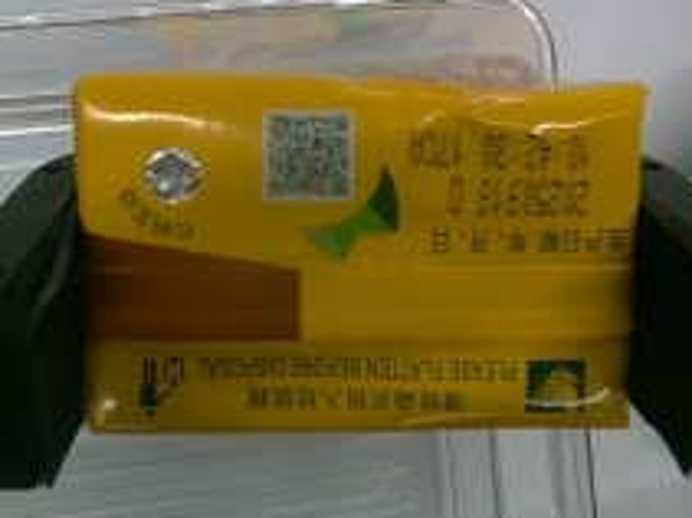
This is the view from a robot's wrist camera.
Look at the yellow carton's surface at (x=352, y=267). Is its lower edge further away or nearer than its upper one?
Further away.
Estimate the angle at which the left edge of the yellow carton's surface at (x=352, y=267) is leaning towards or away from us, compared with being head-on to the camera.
Towards us by 6 degrees.
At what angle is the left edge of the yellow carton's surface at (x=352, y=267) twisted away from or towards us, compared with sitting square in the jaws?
0 degrees.
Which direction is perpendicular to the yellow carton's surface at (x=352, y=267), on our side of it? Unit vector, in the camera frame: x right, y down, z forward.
(0.09, 0.35, -0.93)
